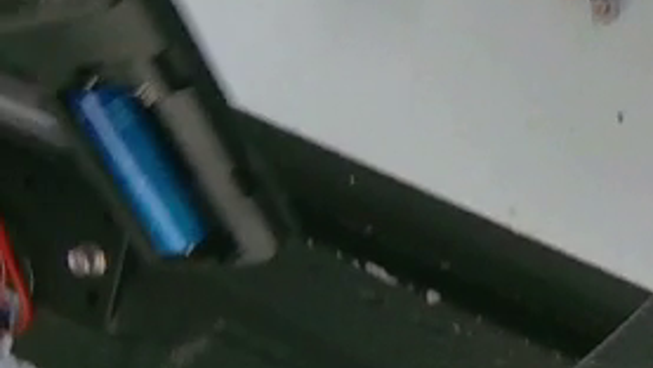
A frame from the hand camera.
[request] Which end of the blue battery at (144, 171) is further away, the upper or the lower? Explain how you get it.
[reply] Ends: upper (95, 85); lower (190, 253)
Axis, lower to upper (right, down, forward): [-0.36, -0.83, -0.42]
Result: The lower end
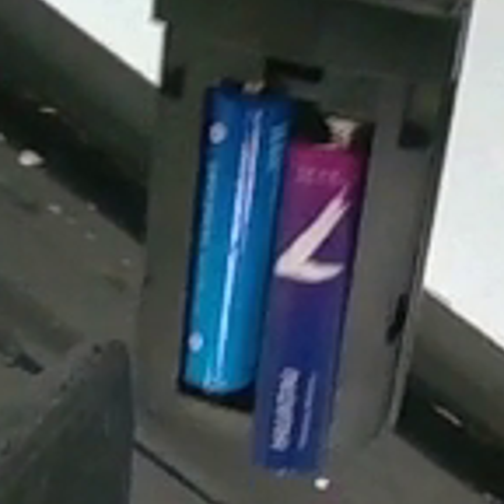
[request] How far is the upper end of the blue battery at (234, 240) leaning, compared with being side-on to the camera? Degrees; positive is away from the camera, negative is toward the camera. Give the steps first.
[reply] Ends: upper (252, 87); lower (216, 394)
Axis, lower to upper (right, down, forward): [0.11, -0.93, -0.35]
Result: -20
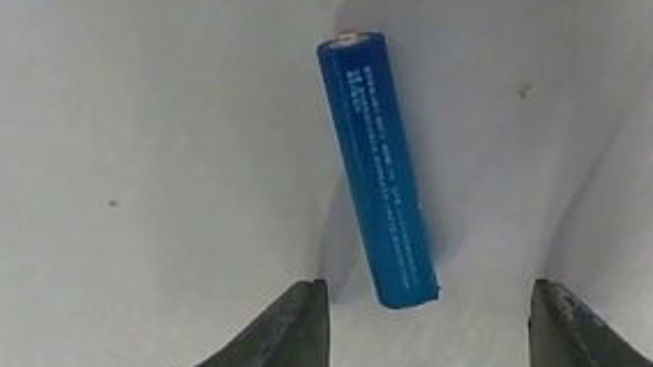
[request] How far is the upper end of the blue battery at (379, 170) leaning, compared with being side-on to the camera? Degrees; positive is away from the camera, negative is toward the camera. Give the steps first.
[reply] Ends: upper (348, 32); lower (409, 307)
Axis, lower to upper (right, down, forward): [-0.23, -0.92, -0.33]
Result: -20
